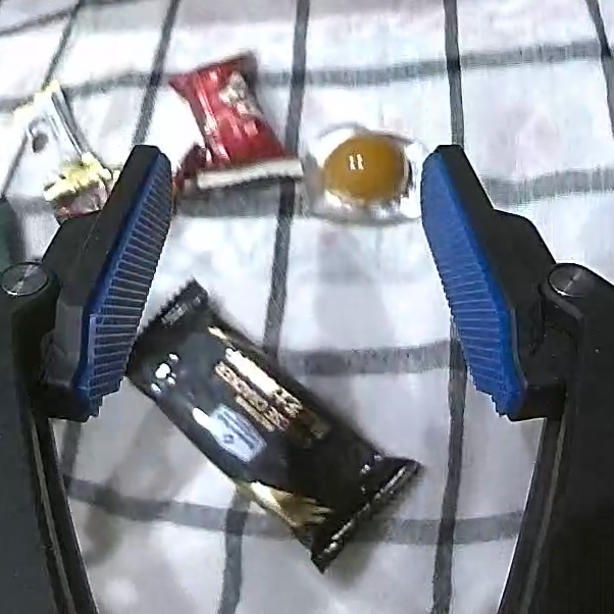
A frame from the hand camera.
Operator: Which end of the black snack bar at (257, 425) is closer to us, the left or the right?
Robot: The right end.
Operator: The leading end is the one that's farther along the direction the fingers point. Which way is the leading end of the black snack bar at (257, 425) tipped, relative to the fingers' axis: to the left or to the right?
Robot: To the left.
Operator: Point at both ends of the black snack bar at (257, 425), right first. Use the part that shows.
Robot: (374, 523) and (149, 315)
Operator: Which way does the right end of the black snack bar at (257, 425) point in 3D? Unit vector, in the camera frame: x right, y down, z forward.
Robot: (0.71, 0.62, -0.33)
